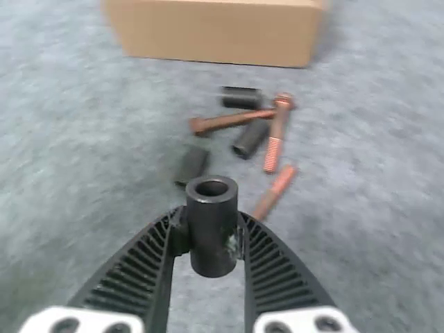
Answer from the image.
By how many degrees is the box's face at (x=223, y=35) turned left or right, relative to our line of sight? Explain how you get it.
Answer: Normal (right, down, forward): [-0.15, 0.89, -0.42]
Result: Left by 11°.
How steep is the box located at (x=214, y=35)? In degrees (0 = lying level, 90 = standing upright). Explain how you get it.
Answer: Ends: left (x=106, y=33); right (x=319, y=36)
Axis, right to left (right, down, forward): [-0.98, -0.08, 0.17]
Up: [-0.06, -0.45, -0.89]
Result: 3°.
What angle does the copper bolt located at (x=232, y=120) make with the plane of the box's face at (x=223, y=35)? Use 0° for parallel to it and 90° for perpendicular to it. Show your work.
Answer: Ends: left (x=190, y=128); right (x=276, y=111)
Axis, right to left (right, down, forward): [-0.96, 0.22, -0.16]
Other normal: [-0.15, 0.89, -0.42]
Result: 24°.
